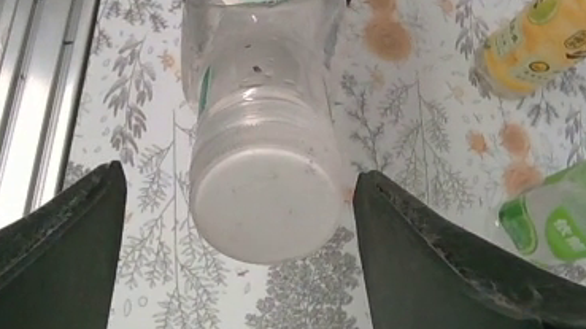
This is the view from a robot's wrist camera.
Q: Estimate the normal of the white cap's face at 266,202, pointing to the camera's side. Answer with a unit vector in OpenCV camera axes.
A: (0.08, 0.56, -0.82)
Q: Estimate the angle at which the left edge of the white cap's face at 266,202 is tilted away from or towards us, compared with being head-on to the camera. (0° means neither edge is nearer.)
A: 3° towards us
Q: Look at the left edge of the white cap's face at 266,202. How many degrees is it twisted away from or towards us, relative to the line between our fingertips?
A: 1° towards us
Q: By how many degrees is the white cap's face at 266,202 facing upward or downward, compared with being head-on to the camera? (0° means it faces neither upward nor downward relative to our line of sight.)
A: 38° downward
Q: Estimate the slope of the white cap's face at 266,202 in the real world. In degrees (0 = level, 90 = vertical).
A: 52°
